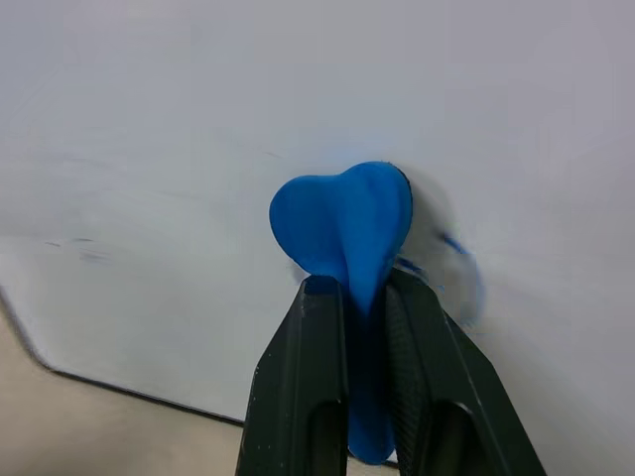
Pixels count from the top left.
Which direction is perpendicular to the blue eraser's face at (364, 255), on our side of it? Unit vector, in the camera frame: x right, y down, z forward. x=-0.48, y=0.03, z=-0.88
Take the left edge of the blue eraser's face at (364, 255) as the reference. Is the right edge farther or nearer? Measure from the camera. Nearer.
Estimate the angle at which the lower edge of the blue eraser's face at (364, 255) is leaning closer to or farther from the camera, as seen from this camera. Farther from the camera by 4°.
